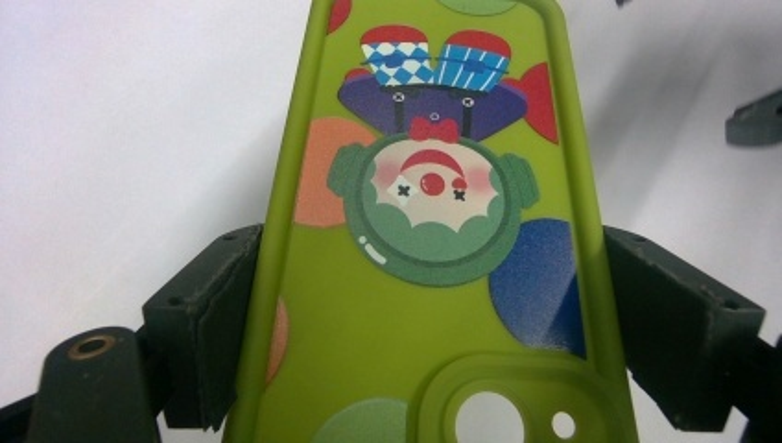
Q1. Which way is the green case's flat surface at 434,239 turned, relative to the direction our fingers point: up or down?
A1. up

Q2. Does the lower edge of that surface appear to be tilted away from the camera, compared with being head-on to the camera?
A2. no

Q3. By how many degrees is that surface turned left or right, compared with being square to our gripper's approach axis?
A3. left by 1 degree

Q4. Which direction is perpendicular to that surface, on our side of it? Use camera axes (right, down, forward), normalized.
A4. x=-0.01, y=-0.39, z=-0.92

